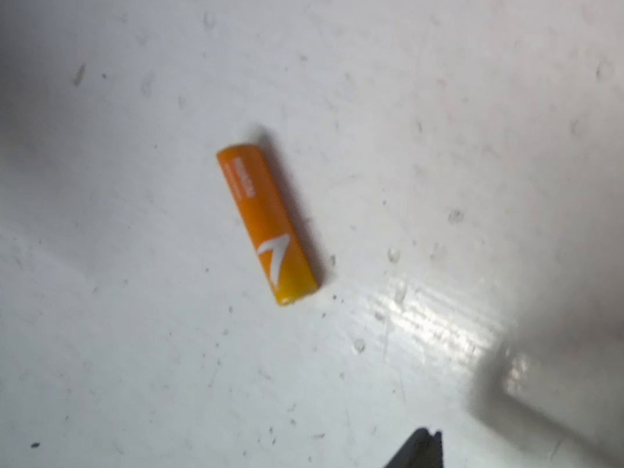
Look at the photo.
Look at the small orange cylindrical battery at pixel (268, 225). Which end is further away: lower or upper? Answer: upper
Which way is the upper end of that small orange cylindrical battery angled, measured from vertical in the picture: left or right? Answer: left
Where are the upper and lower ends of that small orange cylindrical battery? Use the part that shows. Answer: (235, 145) and (298, 299)
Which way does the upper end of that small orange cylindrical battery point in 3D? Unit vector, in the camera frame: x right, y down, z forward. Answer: (-0.35, -0.92, 0.16)
